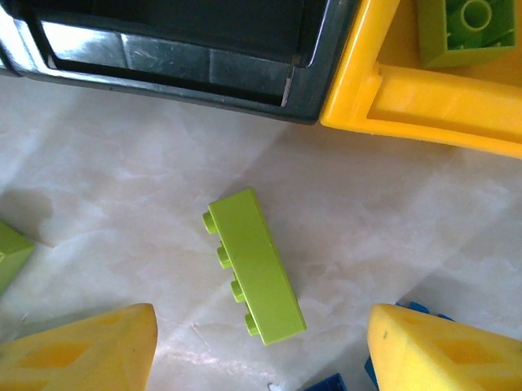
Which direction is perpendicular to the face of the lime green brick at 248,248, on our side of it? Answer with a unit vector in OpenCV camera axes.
x=-0.01, y=0.00, z=-1.00

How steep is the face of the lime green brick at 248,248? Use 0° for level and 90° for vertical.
4 degrees

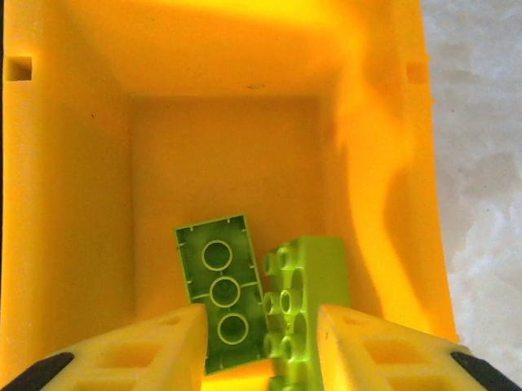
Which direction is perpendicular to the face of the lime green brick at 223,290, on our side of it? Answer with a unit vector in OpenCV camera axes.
x=0.11, y=-0.11, z=-0.99

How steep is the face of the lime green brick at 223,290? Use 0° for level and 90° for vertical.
2 degrees

